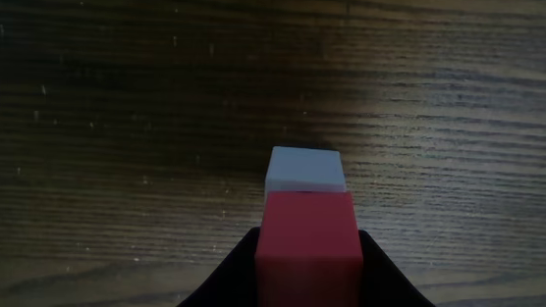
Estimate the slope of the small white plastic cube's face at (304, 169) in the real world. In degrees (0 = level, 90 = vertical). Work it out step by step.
Normal (right, down, forward): [0.02, -0.88, -0.48]
Up: [-0.09, 0.39, -0.91]
Result: 85 deg
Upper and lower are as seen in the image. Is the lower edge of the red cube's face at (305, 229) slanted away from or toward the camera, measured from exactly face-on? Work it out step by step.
Normal (right, down, forward): [-0.01, -0.87, -0.49]
Result: Toward the camera
